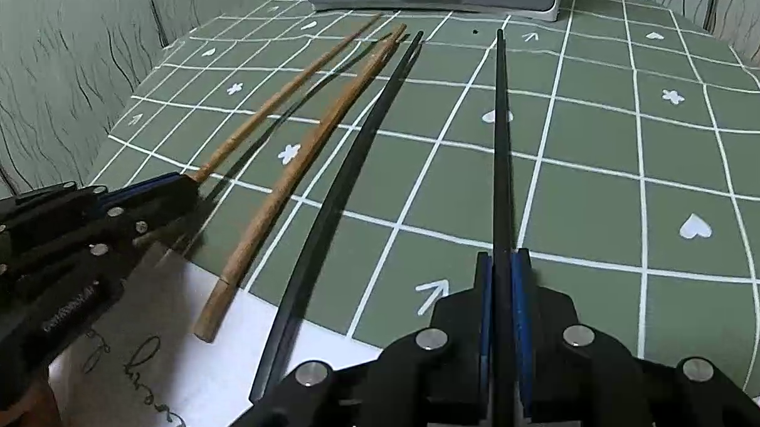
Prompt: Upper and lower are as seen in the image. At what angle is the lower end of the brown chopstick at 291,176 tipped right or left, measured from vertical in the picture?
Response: 33 degrees left

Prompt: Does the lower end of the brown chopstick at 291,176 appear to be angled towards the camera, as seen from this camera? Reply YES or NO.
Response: YES

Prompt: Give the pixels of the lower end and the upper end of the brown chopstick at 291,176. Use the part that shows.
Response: 200,339 and 406,27

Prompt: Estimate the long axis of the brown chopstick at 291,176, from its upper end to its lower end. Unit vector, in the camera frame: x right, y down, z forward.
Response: [-0.36, 0.77, -0.53]

